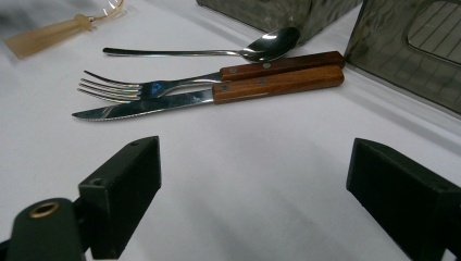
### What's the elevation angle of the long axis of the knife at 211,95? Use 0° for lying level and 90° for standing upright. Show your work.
Ends: right 342,73; left 73,119
Axis, left to right (right, down, forward): x=0.99, y=-0.17, z=-0.02
Up: x=-0.07, y=-0.60, z=-0.79
Result: 2°

